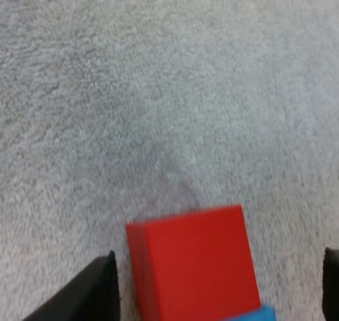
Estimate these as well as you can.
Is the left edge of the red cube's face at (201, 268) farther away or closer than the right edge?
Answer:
Closer
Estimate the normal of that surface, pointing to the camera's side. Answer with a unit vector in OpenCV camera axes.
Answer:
[0.26, -0.15, -0.95]
